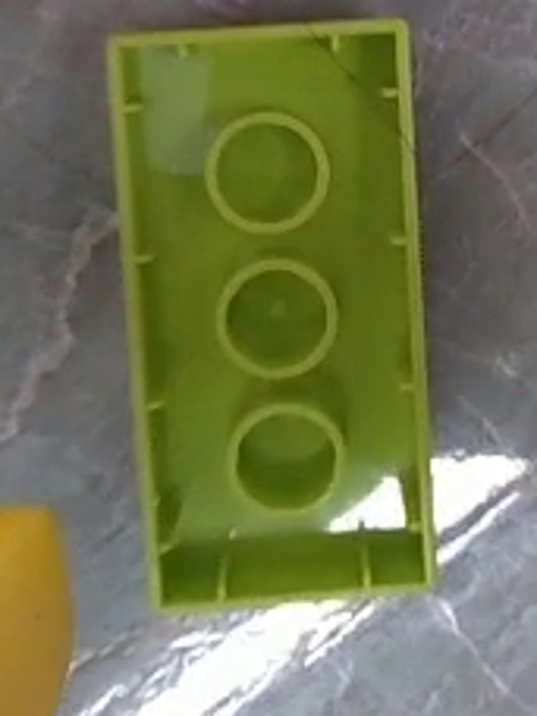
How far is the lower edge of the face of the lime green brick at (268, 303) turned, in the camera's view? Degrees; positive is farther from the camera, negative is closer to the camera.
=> 18
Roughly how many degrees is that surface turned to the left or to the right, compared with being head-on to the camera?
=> To the left by 2 degrees.
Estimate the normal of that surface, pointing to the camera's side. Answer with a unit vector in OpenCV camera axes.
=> (-0.04, 0.35, -0.94)
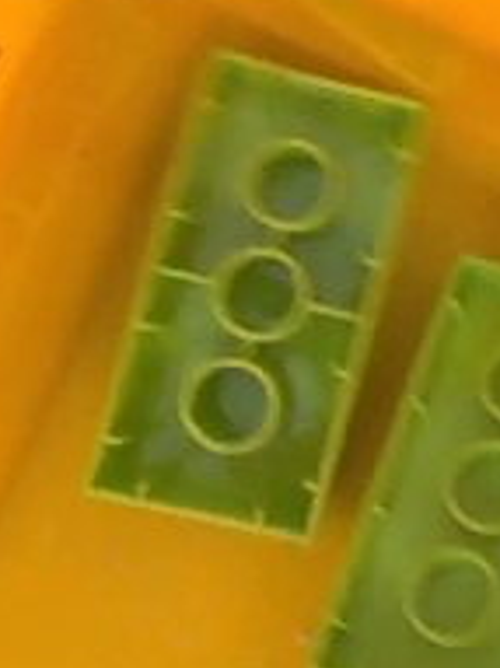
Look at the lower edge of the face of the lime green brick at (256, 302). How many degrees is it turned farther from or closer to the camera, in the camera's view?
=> Closer to the camera by 2 degrees.
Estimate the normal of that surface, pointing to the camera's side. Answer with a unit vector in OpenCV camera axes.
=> (-0.16, -0.01, -0.99)
